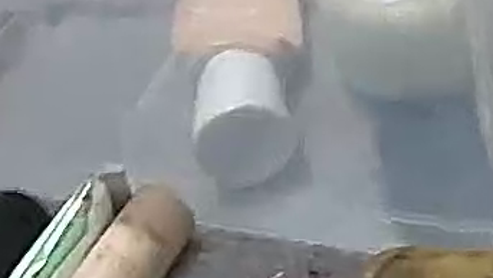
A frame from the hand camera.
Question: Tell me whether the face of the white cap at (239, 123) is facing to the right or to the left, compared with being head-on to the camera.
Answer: Left.

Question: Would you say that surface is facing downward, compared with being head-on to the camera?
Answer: Yep.

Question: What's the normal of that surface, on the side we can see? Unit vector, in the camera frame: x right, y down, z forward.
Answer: (-0.42, 0.72, -0.55)

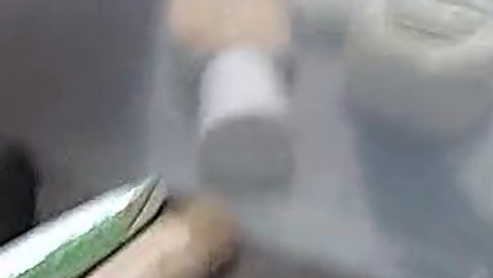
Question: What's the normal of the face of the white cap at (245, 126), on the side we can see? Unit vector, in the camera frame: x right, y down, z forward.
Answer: (-0.35, 0.67, -0.65)

